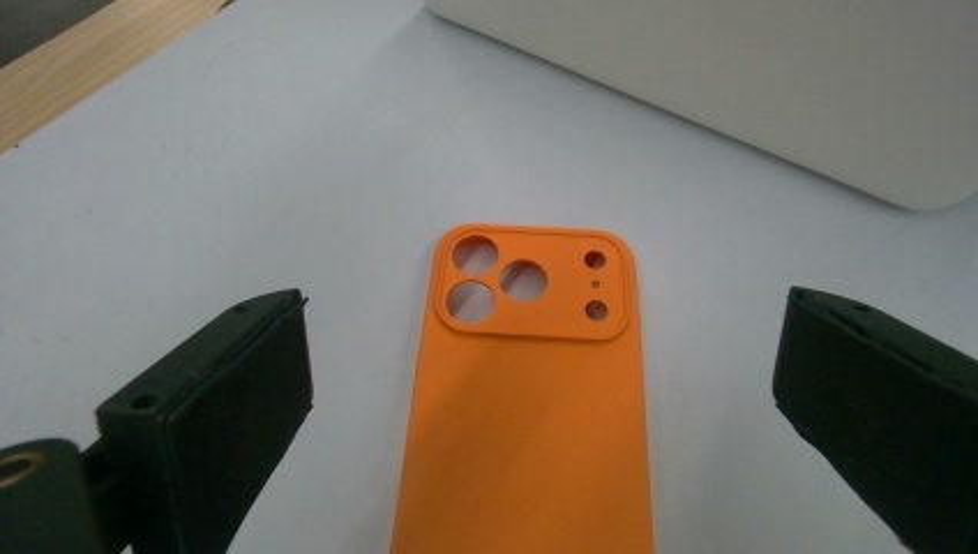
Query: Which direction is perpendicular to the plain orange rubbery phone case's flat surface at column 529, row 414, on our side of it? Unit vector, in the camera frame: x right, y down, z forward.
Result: x=-0.03, y=-0.44, z=-0.90
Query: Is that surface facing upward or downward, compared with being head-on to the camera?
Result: up
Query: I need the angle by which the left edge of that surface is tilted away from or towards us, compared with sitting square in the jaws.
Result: 2 degrees away
